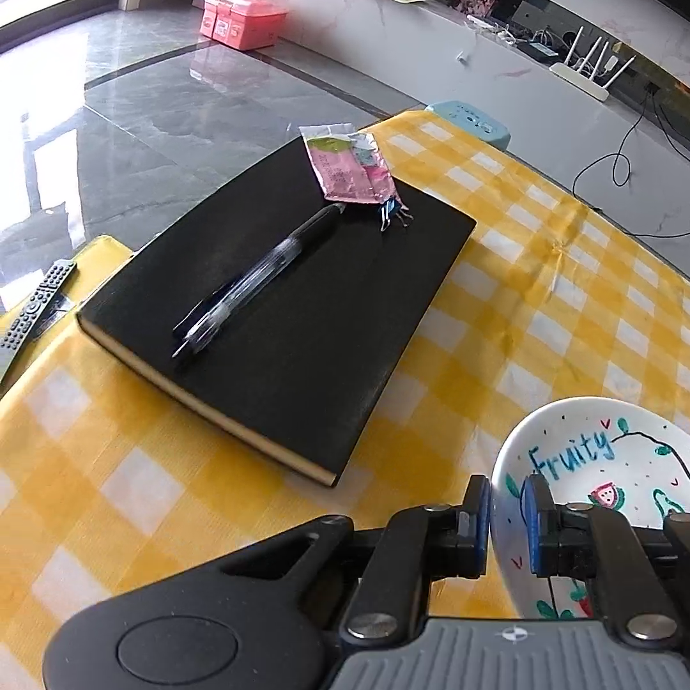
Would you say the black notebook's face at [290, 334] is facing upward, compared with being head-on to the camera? yep
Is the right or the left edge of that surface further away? right
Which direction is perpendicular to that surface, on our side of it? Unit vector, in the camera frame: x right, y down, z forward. (0.22, -0.59, -0.78)
